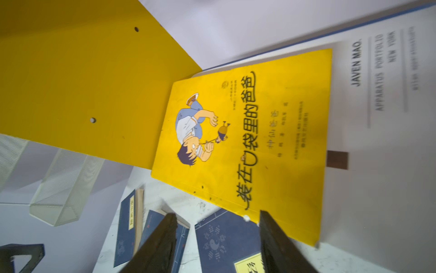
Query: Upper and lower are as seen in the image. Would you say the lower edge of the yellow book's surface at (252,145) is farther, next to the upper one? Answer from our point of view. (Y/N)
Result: N
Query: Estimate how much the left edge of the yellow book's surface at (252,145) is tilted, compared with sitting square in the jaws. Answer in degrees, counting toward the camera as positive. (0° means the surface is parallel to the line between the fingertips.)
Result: -36
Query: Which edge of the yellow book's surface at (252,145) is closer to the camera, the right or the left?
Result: Right
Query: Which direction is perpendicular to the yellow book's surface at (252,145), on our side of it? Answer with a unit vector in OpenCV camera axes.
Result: [-0.57, -0.27, -0.77]
